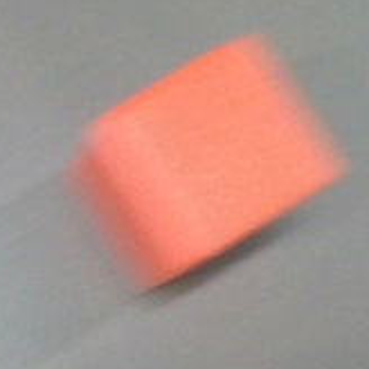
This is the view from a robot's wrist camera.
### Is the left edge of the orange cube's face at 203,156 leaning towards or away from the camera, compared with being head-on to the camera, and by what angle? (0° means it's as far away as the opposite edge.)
19 deg towards

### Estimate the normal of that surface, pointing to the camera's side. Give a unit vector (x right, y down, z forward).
[0.30, -0.13, -0.95]

